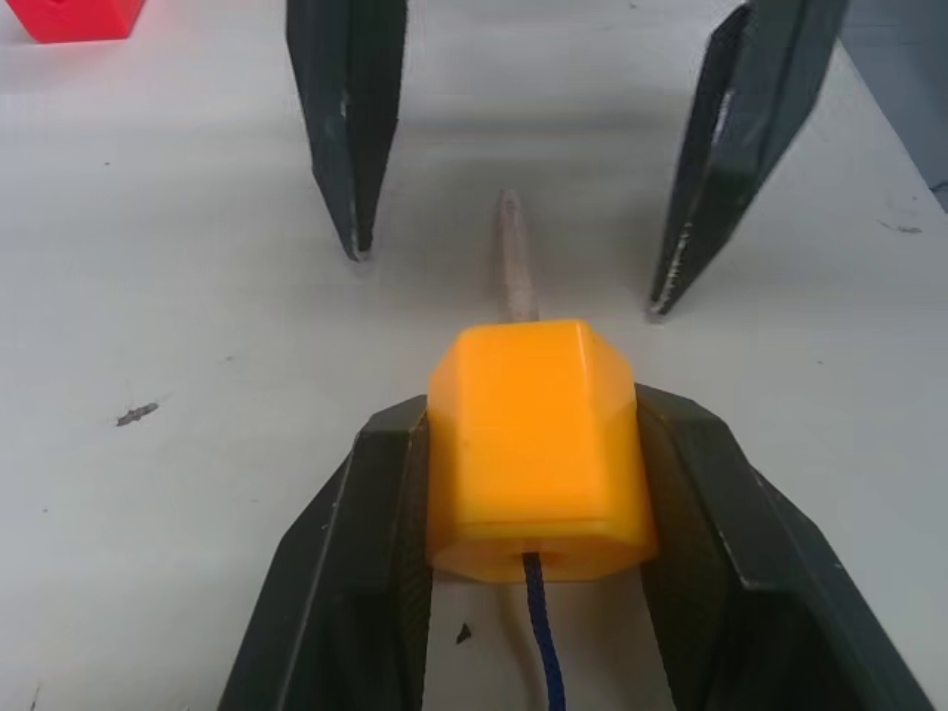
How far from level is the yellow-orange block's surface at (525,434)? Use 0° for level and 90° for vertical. 6°
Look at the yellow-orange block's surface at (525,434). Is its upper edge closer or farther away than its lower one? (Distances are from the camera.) farther away
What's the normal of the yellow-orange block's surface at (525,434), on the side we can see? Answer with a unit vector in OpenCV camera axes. x=-0.16, y=-0.52, z=-0.84
